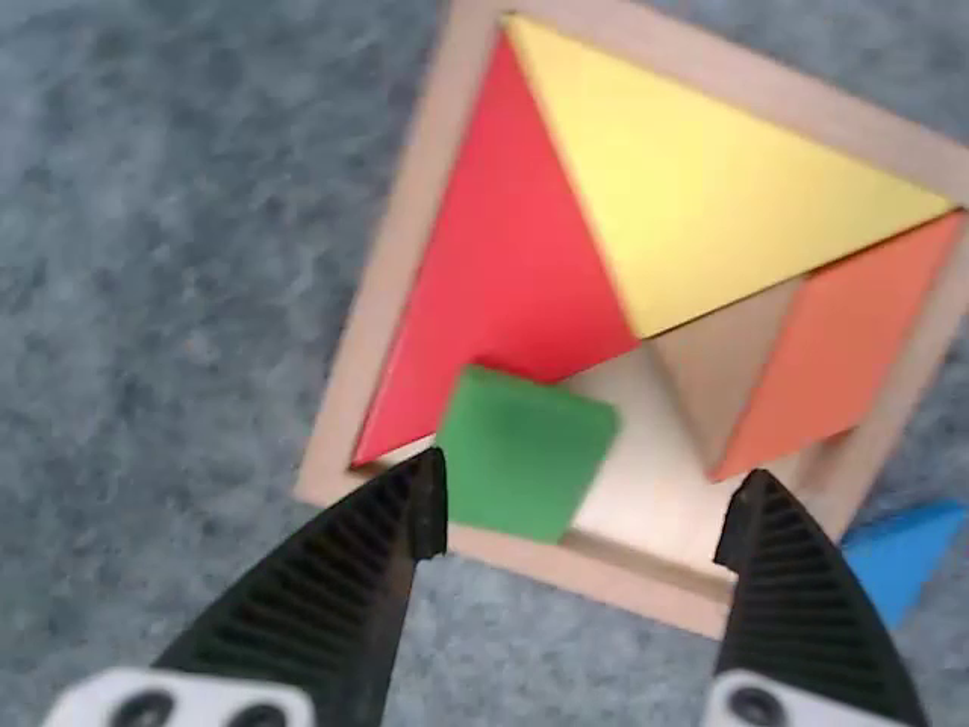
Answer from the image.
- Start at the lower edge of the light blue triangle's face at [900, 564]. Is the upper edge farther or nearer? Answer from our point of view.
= nearer
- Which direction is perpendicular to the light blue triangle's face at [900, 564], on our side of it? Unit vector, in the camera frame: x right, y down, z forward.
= [-0.03, 0.30, -0.95]
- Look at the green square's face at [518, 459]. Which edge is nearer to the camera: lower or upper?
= the upper edge
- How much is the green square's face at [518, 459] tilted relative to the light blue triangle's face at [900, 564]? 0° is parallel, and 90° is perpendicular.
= 2°
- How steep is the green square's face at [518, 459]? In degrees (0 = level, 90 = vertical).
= 2°
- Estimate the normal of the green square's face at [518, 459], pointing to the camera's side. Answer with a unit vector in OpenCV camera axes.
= [0.00, 0.31, -0.95]
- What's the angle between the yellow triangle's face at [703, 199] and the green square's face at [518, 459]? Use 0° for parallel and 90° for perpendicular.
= 2°
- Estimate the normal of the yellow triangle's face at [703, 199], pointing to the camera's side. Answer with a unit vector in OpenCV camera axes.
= [-0.01, 0.28, -0.96]
